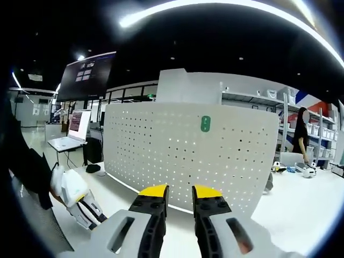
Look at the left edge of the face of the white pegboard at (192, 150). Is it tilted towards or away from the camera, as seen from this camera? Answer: Away.
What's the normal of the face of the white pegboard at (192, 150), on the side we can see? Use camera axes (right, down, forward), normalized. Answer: x=-0.43, y=0.00, z=-0.90
